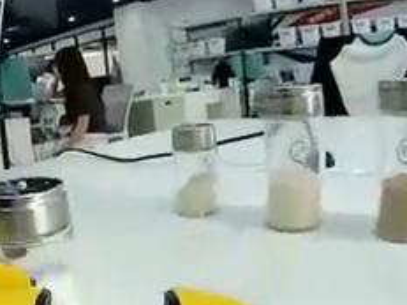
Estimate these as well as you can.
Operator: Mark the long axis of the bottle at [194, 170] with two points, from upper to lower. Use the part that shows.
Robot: [190, 123] and [198, 217]
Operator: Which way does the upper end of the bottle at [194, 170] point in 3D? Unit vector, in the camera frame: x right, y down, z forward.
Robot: x=-0.09, y=-0.98, z=-0.15
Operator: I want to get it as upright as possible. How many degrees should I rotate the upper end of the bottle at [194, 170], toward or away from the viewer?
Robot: turn it 2° toward the viewer
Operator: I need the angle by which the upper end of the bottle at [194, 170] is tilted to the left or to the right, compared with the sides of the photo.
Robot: 4° to the left
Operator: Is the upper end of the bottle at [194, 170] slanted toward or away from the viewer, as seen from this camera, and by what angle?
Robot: 12° toward the viewer
